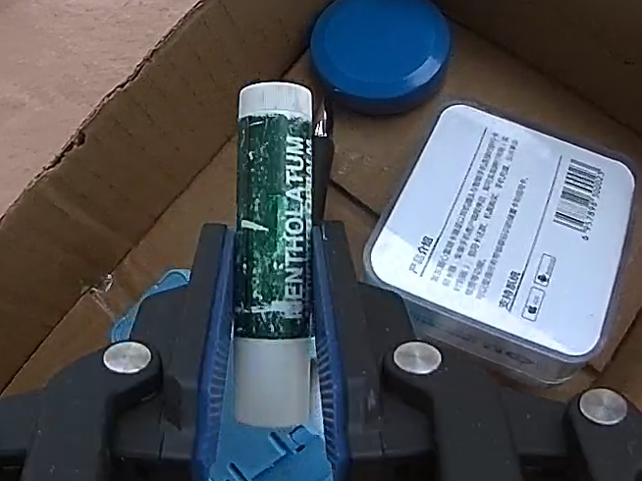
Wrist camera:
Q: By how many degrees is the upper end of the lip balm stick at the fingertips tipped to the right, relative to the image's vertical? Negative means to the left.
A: 1
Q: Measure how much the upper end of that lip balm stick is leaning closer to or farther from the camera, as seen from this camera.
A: Farther from the camera by 4 degrees.
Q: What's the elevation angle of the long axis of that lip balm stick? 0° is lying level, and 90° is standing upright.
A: 9 degrees.
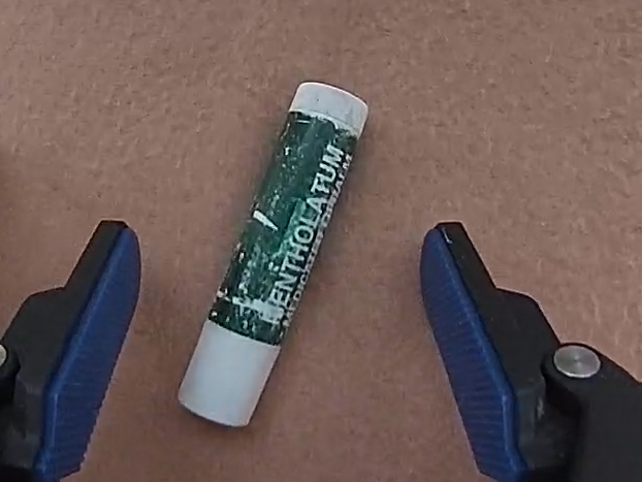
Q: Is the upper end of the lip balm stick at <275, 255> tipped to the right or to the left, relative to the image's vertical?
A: To the right.
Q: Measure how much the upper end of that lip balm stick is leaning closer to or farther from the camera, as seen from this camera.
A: Farther from the camera by 2 degrees.
